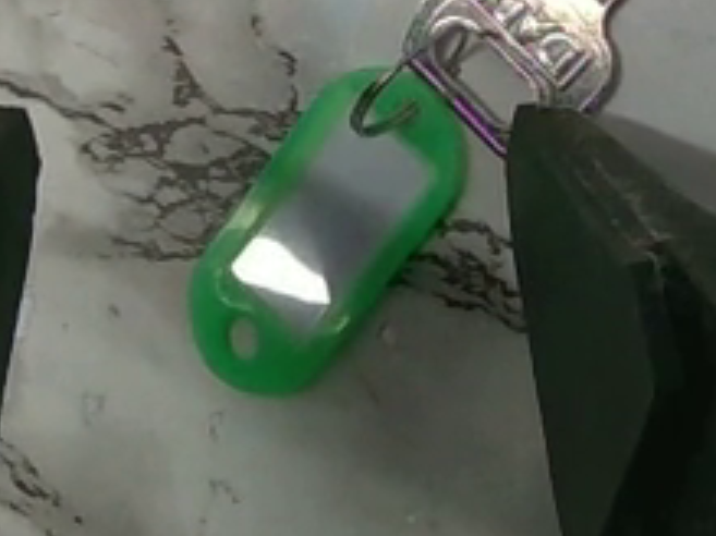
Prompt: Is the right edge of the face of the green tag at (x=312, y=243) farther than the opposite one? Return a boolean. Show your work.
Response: Normal (right, down, forward): (-0.42, 0.09, -0.90)
Result: false

